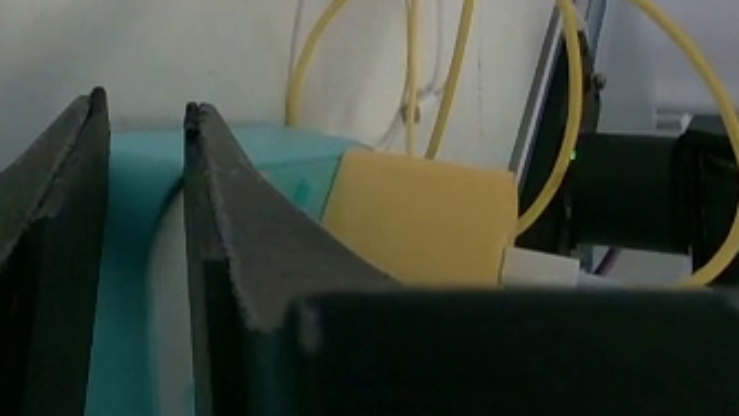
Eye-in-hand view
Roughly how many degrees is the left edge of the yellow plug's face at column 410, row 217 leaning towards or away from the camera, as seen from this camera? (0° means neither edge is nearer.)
Away by 6°

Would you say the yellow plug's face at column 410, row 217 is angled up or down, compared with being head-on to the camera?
Up

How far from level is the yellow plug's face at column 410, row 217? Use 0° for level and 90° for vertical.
76°

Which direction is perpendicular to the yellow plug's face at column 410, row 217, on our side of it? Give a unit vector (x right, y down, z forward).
x=-0.13, y=-0.36, z=-0.93

